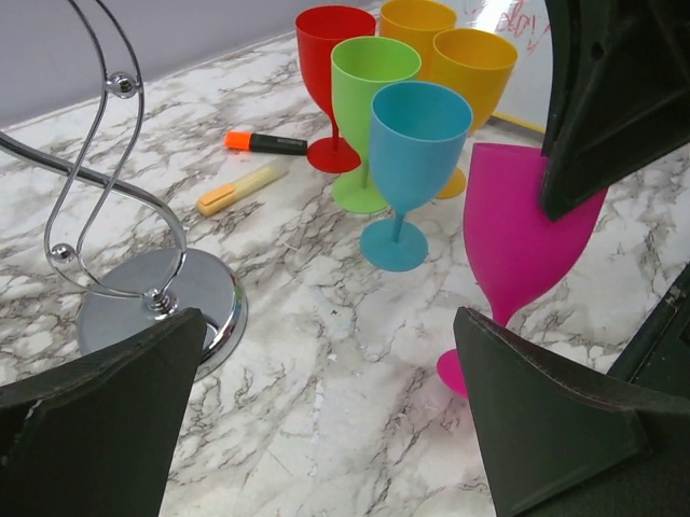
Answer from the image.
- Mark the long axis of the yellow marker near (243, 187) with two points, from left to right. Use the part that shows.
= (198, 210) and (287, 164)
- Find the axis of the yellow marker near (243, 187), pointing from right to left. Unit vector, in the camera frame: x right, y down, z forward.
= (-0.70, 0.51, -0.50)
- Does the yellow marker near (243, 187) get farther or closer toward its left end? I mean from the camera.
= Closer
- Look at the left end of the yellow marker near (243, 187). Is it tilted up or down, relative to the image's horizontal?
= Down
